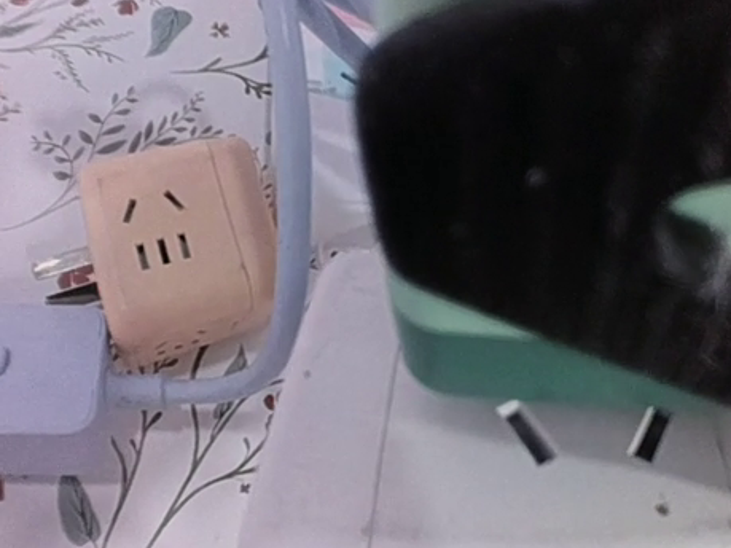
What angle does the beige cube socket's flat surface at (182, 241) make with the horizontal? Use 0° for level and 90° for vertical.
5°
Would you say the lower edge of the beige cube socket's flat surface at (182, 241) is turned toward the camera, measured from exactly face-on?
yes
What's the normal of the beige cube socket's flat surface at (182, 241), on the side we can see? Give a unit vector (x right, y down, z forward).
x=0.38, y=-0.22, z=-0.90
